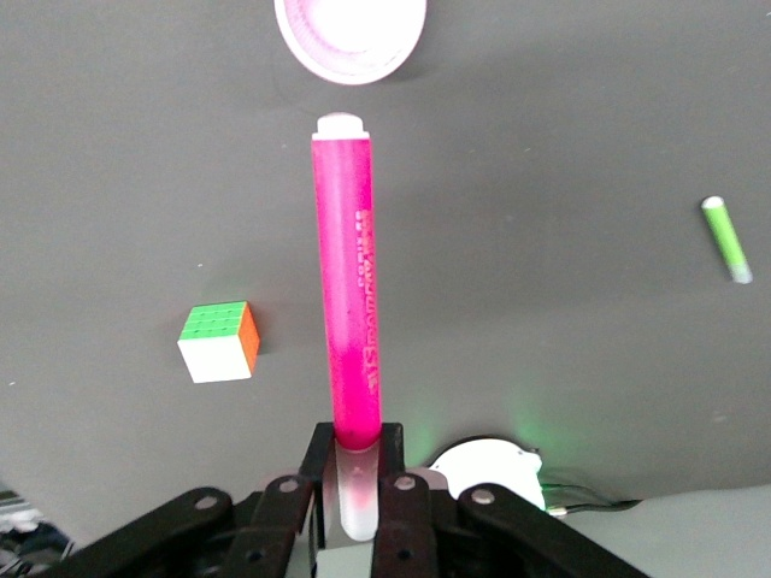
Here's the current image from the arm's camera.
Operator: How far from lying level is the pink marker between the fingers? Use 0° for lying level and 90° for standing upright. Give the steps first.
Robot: Ends: upper (336, 113); lower (360, 449)
Axis, lower to upper (right, down, forward): x=-0.05, y=-0.97, z=-0.24
Up: x=0.07, y=0.56, z=-0.82
Result: 20 degrees
